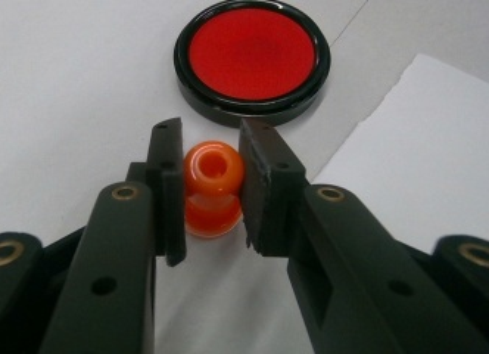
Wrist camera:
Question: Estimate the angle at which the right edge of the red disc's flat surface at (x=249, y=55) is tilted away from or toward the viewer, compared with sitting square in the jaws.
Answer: 4 degrees toward the viewer.

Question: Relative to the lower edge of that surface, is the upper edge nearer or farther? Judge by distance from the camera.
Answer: Farther.

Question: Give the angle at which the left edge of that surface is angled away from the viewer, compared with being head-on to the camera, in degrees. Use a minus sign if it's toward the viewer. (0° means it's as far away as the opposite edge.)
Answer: -7

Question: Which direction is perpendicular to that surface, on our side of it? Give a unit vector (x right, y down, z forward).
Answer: [0.09, -0.41, -0.91]

